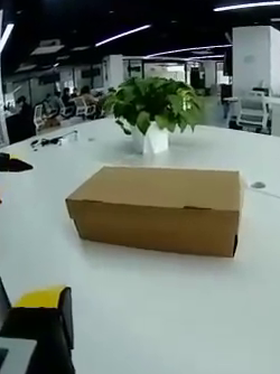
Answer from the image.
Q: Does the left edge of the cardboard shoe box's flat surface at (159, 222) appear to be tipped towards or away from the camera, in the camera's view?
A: away from the camera
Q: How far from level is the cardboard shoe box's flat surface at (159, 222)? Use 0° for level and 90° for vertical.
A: 89 degrees
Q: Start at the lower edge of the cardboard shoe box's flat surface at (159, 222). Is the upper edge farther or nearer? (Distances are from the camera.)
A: nearer
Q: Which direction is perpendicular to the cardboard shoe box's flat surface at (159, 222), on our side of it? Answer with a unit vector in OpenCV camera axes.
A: [-0.36, 0.46, -0.82]
